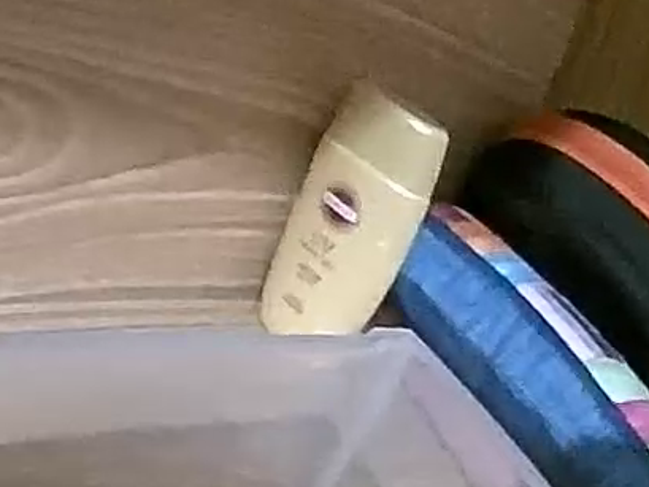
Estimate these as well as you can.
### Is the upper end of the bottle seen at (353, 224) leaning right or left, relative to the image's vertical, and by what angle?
Right by 21°

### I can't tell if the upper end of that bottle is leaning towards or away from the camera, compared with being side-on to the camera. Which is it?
Towards

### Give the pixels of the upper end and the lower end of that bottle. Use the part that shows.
(398, 99) and (302, 349)

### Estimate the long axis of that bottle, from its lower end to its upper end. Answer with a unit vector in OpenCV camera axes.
x=0.39, y=-0.87, z=-0.30

